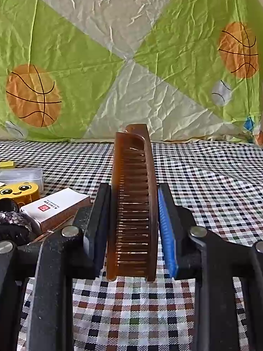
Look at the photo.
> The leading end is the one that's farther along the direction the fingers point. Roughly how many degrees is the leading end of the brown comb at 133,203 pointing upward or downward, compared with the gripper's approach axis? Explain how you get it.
Ends: upper 134,124; lower 132,281
Axis, lower to upper (right, down, forward): [0.02, -0.88, 0.48]
Fingers: [0.00, -0.44, 0.90]
Result: 35° up
